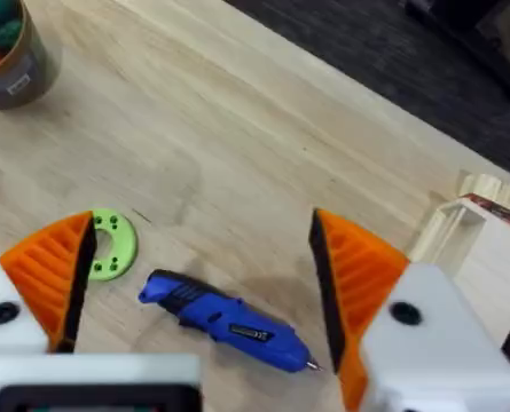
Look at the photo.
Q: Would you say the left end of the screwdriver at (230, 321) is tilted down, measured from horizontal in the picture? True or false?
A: False.
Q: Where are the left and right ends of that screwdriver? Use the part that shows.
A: (147, 278) and (321, 368)
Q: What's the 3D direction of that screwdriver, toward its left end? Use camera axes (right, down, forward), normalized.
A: [-0.91, -0.42, 0.02]
